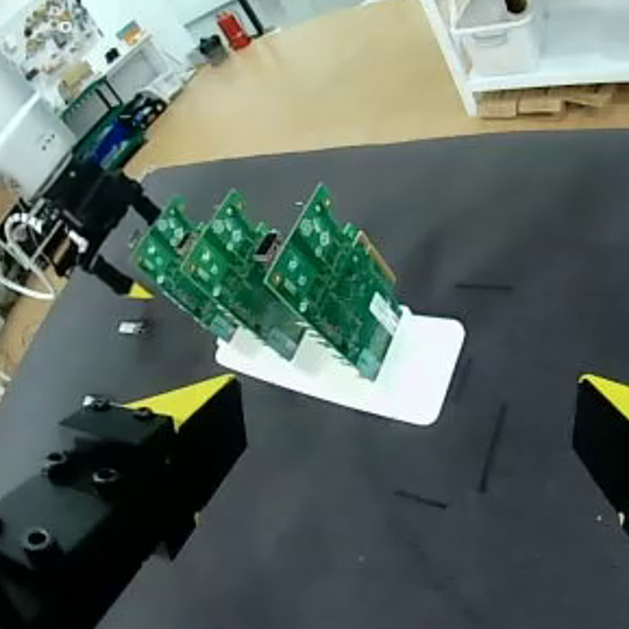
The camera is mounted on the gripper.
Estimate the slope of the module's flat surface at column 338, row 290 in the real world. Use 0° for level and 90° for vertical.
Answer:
89°
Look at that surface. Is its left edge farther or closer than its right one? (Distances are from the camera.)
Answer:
closer
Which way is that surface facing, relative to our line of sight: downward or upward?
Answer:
downward
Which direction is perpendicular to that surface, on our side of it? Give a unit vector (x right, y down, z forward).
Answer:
[0.74, 0.15, -0.65]
